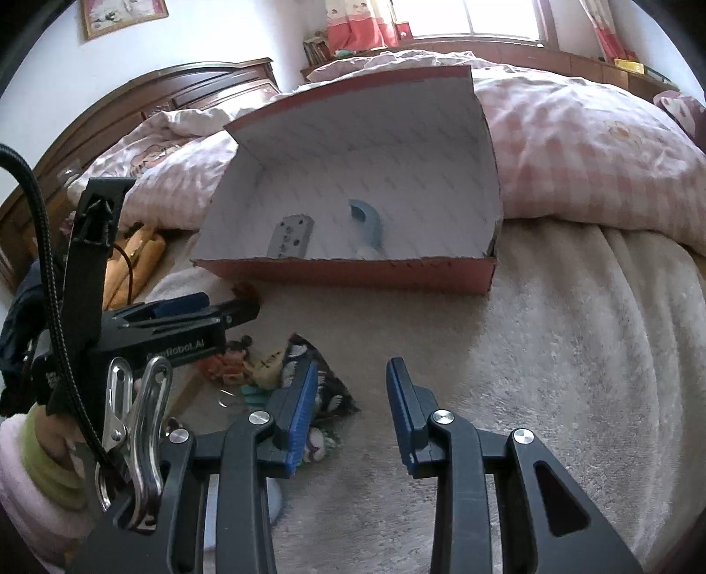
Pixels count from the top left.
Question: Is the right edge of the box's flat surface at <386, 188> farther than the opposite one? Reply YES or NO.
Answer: NO

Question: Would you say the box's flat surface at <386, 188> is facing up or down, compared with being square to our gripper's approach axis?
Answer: Up

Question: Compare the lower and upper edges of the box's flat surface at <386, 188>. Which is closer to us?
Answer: Lower

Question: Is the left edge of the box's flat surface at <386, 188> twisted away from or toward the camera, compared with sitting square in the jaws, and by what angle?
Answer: 21 degrees away

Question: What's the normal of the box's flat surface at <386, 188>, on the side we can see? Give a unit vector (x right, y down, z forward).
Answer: [-0.36, -0.36, -0.86]

